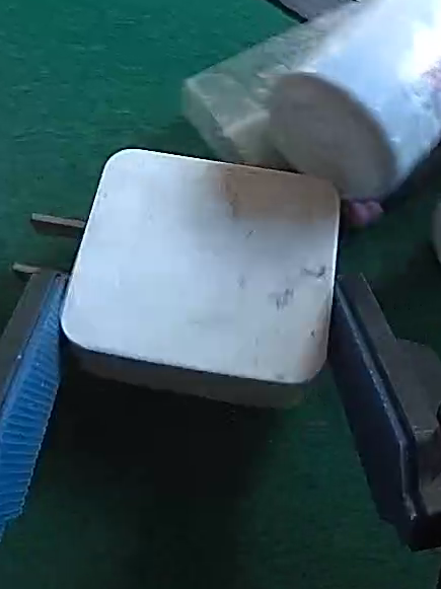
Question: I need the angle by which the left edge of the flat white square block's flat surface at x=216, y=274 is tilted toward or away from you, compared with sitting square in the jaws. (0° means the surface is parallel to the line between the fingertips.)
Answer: 1° toward me

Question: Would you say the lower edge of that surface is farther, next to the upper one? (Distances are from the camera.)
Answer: no

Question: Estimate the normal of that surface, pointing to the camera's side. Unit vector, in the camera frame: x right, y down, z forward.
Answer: x=0.06, y=-0.32, z=-0.94

